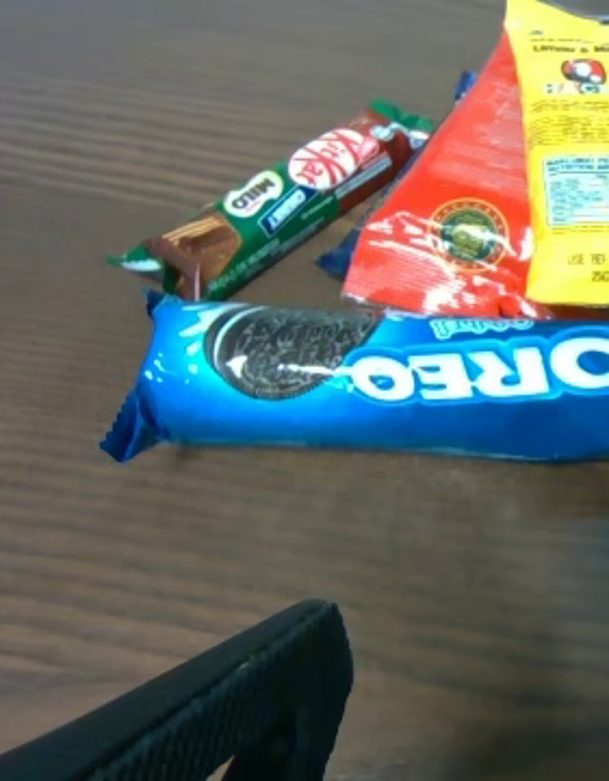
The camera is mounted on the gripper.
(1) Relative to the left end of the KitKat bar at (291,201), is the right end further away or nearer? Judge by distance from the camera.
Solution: further away
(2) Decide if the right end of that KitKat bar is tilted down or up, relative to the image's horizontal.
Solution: up
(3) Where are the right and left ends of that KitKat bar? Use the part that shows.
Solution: (422,113) and (146,299)
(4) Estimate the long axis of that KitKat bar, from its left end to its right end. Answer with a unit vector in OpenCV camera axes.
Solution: x=0.67, y=-0.67, z=0.33
